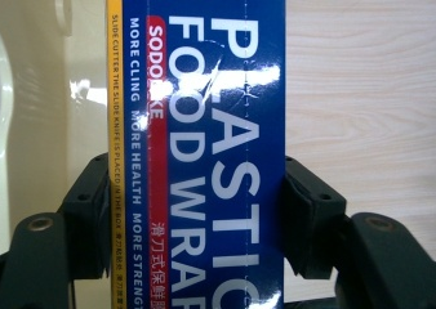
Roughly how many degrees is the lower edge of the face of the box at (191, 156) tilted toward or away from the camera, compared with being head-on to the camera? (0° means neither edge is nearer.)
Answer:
2 deg away from the camera
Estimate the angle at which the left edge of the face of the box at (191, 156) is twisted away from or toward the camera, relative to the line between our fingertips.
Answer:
4 deg toward the camera
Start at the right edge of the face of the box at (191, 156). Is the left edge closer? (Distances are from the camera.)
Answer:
yes
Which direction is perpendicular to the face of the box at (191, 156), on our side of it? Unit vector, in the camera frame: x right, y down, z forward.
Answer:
[0.27, 0.03, -0.96]
